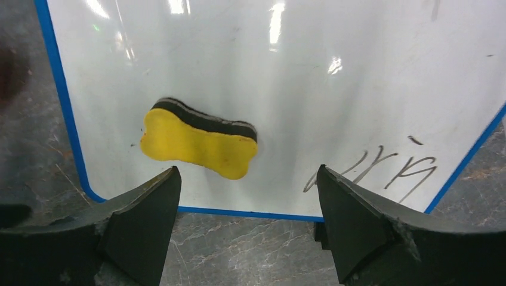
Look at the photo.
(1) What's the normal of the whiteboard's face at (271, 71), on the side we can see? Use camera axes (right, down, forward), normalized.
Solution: [0.04, 0.52, -0.86]
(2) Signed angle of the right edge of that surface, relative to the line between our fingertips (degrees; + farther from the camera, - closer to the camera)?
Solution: 2
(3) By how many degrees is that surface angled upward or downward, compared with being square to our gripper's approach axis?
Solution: 20° upward.
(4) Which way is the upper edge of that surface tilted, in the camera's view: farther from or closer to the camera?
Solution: Closer to the camera.
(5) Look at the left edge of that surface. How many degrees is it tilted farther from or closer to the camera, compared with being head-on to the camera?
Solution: 6° closer to the camera.
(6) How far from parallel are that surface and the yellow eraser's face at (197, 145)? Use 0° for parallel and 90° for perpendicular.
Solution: 2°.
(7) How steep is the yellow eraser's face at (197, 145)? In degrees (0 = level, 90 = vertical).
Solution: 42°.
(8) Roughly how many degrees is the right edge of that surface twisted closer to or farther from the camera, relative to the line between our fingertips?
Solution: 1° farther from the camera.
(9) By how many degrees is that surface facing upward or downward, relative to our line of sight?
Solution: 31° downward.
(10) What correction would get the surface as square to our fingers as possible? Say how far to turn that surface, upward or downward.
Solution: Turn it 20° downward.
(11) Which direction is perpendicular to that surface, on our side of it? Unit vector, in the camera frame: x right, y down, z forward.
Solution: [0.02, 0.51, -0.86]
